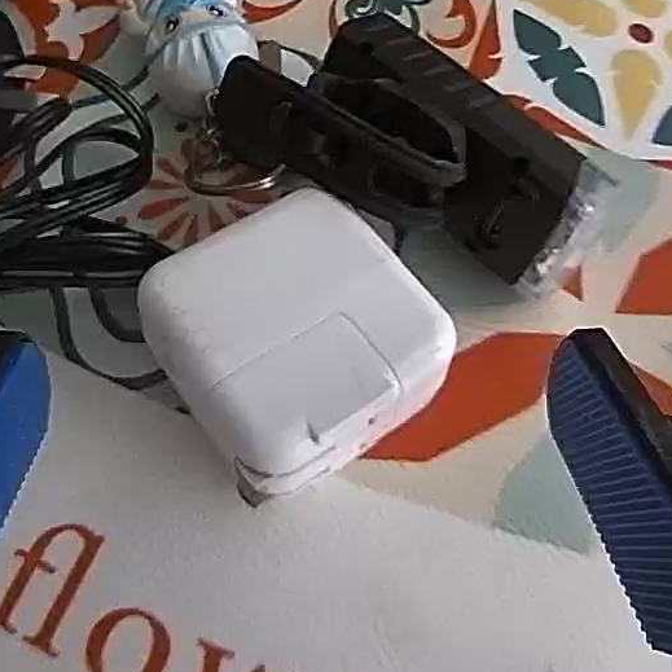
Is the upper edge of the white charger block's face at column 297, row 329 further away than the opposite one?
yes
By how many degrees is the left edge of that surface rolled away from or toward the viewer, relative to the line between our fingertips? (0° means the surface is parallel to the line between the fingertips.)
2 degrees toward the viewer
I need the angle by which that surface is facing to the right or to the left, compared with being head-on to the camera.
2 degrees to the right
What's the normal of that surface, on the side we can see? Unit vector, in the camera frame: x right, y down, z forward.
(0.08, -0.41, -0.91)
